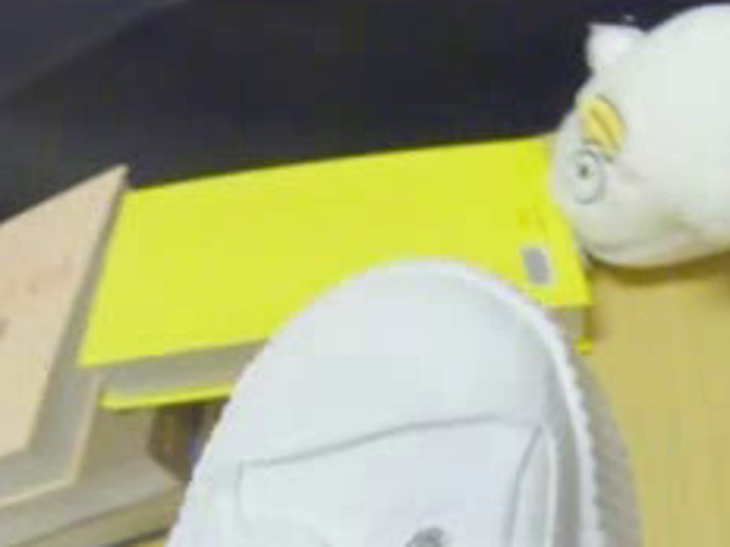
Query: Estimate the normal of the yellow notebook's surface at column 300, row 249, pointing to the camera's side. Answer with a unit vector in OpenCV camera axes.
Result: x=-0.12, y=-0.73, z=-0.67
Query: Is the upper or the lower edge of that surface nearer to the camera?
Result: Lower.
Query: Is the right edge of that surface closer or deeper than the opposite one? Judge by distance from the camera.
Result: Closer.
